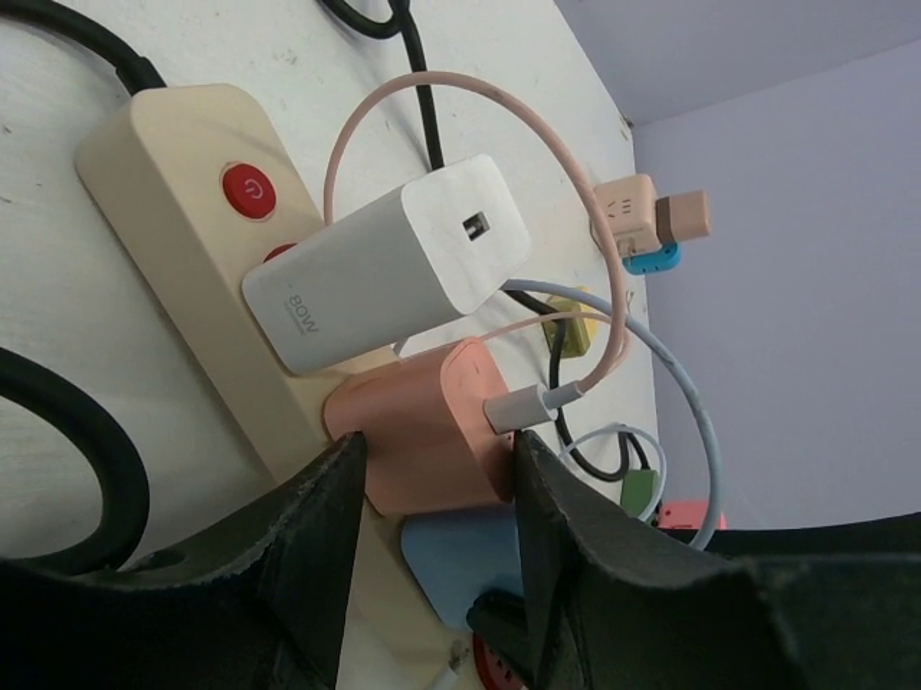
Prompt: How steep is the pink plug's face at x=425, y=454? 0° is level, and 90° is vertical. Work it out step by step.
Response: Normal (right, down, forward): (-0.41, 0.40, -0.82)
Up: (0.85, -0.11, -0.52)
Result: 88°

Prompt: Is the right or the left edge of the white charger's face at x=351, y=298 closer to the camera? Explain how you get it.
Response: Normal (right, down, forward): (-0.42, 0.43, -0.80)
Result: right

